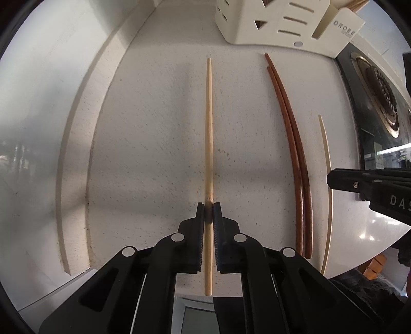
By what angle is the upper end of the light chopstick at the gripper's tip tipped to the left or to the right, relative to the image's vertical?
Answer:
0°.
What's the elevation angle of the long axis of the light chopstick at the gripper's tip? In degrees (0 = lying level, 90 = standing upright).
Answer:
7°.
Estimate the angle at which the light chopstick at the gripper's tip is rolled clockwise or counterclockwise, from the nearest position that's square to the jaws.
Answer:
0°.
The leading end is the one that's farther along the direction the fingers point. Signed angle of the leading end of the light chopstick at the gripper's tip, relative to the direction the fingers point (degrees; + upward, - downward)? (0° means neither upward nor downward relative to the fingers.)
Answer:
62
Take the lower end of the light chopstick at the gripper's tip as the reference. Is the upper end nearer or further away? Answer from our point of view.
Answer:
Further away.
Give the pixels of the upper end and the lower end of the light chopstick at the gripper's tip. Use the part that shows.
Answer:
[208, 57] and [208, 296]
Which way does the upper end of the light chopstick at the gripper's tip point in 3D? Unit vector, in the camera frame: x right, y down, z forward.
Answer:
x=0.00, y=-0.97, z=0.23
